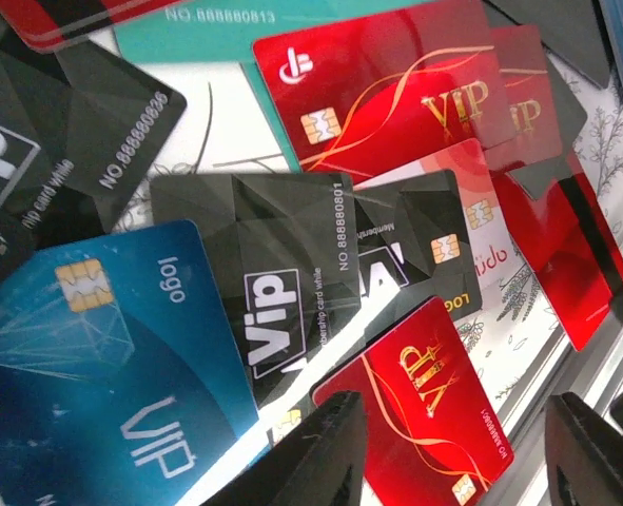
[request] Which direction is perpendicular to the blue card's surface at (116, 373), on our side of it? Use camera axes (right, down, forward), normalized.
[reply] [0.27, 0.05, -0.96]
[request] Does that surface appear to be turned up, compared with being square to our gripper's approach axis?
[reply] yes
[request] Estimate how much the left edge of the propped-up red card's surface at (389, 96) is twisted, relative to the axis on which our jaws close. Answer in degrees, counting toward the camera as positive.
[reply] 35
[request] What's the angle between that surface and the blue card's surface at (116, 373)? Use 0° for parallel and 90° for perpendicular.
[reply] 1 degree
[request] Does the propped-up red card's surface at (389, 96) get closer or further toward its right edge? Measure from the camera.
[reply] further
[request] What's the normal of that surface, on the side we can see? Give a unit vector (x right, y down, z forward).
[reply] [0.29, 0.06, -0.95]
